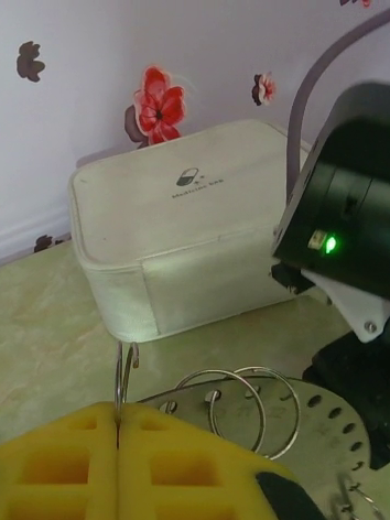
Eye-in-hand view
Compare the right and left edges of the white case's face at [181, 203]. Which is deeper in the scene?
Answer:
the left edge
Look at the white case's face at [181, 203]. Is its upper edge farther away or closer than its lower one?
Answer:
farther away
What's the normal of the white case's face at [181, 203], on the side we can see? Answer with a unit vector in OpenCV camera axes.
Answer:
[-0.12, -0.78, -0.62]
